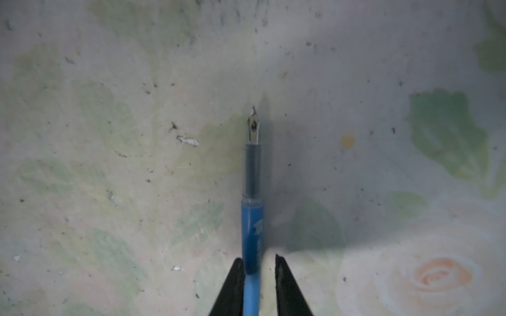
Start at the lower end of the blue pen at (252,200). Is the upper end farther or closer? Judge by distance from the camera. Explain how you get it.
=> Ends: upper (253,106); lower (251,315)
Axis, lower to upper (right, down, forward): [0.01, -0.99, -0.15]
Result: Closer.
